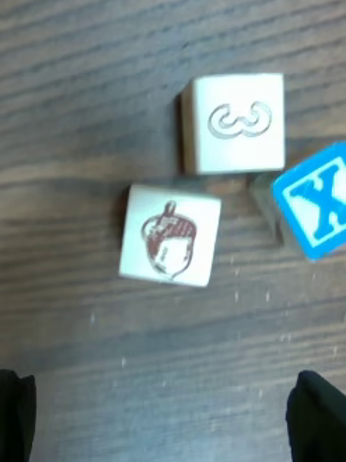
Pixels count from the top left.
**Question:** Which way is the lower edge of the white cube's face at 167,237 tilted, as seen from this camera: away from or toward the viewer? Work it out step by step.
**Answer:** Normal (right, down, forward): x=0.10, y=0.13, z=-0.99
Result: Away from the viewer

